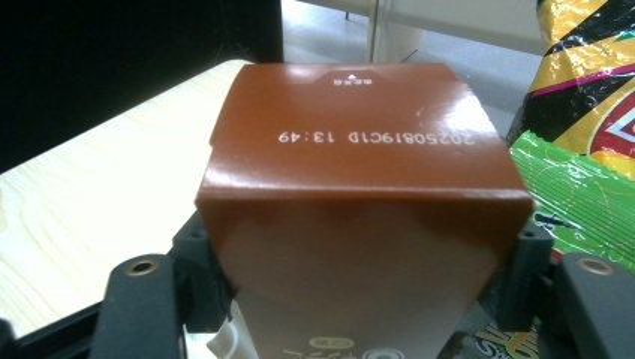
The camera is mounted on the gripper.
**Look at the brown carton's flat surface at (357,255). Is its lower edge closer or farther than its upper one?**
farther

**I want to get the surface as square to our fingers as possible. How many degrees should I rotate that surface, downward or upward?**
turn it upward by 24°

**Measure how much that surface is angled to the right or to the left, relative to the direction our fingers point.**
to the left by 1°

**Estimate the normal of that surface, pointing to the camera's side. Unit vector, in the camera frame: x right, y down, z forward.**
[-0.01, 0.67, -0.74]

